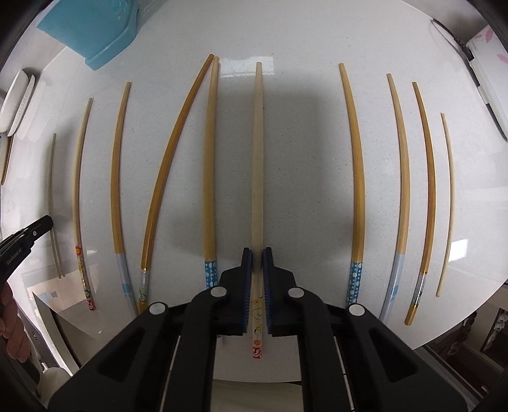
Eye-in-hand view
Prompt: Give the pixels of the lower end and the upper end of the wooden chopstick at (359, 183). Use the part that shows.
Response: (350, 304) and (341, 62)

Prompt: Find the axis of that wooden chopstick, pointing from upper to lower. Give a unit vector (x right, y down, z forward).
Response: [-0.01, 1.00, -0.01]

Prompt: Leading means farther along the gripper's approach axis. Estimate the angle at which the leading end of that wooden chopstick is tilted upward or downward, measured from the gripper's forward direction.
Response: up by 75°

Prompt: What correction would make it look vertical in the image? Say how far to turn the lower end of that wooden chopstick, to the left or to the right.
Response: turn it left by 2°

